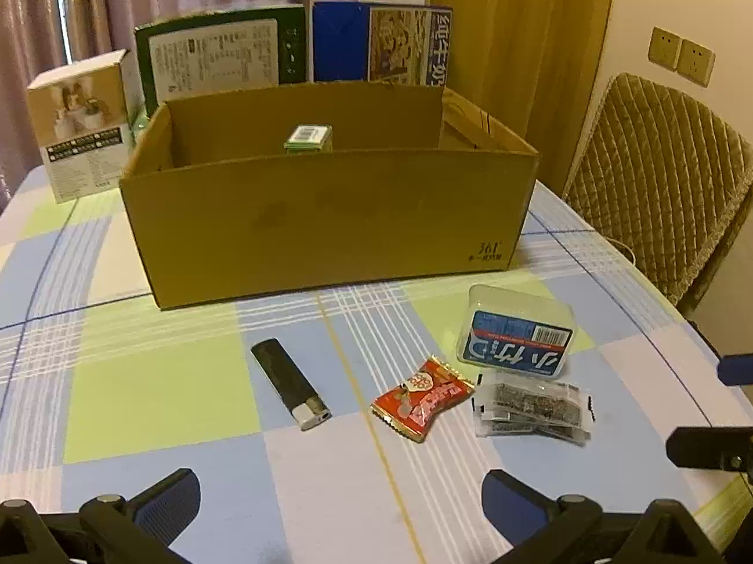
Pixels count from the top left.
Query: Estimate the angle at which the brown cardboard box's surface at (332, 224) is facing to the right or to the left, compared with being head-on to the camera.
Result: 13° to the right.
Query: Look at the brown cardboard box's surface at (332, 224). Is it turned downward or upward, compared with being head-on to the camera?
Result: Downward.
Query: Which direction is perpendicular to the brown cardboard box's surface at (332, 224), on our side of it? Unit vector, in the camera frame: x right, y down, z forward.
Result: [0.26, 0.64, -0.72]
